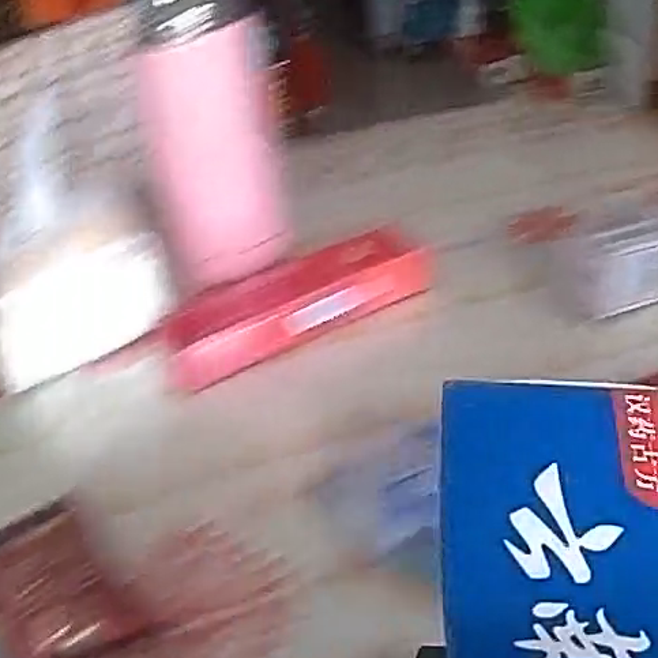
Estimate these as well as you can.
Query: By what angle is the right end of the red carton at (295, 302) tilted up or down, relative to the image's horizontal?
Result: 23° up
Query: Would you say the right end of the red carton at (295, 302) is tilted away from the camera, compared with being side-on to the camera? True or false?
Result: true
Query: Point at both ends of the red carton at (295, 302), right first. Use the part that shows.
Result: (428, 248) and (165, 360)
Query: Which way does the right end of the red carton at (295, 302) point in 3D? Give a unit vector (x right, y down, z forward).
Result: (0.89, -0.38, 0.27)
